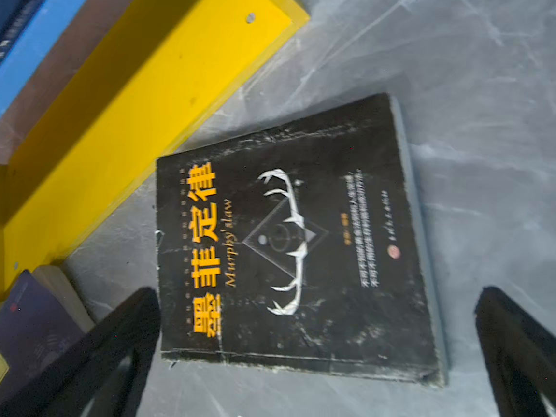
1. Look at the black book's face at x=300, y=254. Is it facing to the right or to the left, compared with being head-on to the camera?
left
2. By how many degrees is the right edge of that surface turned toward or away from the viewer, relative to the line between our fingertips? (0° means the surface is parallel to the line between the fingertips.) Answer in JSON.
{"direction": "toward", "degrees": 30}
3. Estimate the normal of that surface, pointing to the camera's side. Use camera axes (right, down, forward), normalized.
[-0.59, 0.01, -0.81]
